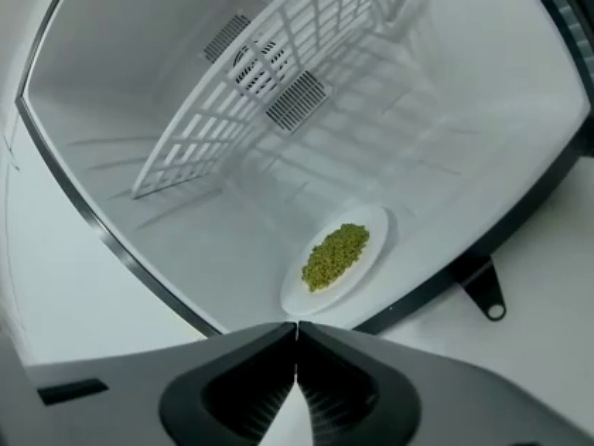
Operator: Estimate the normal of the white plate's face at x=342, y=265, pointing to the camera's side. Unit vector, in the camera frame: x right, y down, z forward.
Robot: (-0.70, -0.66, -0.27)
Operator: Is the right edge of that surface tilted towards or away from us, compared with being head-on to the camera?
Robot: towards
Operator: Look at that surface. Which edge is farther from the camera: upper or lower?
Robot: upper
